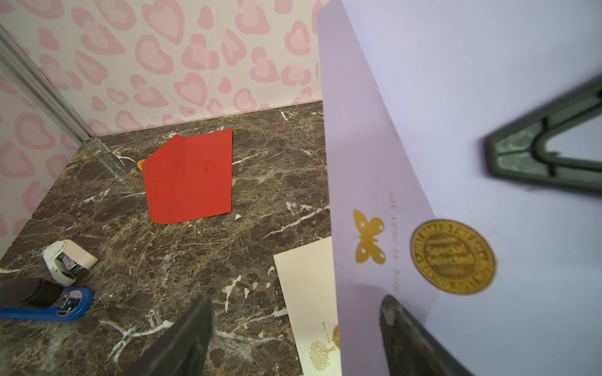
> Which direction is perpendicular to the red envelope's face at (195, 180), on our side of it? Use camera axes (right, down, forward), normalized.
x=-0.01, y=-0.62, z=-0.78
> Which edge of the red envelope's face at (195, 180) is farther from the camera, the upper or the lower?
upper
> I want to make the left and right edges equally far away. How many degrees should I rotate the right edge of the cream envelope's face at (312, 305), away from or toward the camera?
turn it 3 degrees toward the camera
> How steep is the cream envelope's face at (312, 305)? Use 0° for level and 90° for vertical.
2 degrees
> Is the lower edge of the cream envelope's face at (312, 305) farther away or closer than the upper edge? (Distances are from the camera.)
closer
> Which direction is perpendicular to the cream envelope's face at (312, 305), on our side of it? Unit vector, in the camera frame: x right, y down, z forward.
x=0.00, y=-0.63, z=-0.78
